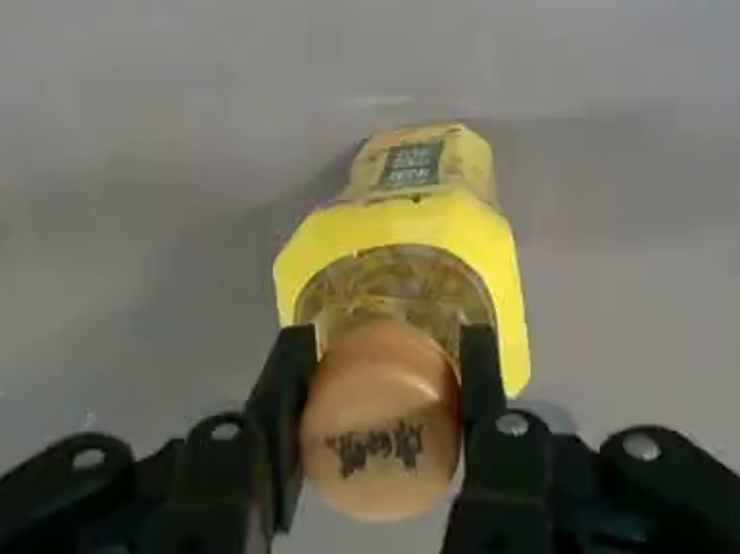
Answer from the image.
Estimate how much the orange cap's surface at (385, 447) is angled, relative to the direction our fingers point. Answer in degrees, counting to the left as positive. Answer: 0
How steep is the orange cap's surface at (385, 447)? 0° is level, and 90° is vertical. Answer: 8°
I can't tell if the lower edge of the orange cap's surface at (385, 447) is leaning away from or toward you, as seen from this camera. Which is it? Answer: away from me
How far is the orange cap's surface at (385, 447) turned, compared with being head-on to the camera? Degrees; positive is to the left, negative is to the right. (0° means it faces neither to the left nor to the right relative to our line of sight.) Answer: 3
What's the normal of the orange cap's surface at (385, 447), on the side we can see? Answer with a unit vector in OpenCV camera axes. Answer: [-0.08, 0.20, -0.98]
